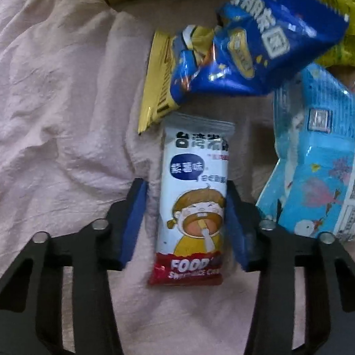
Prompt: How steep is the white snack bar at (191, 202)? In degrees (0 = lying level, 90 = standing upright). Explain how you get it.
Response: Ends: upper (197, 114); lower (184, 288)
Axis, lower to upper (right, down, forward): x=0.07, y=-1.00, z=-0.06
Up: x=0.04, y=0.07, z=-1.00
Result: 0°.

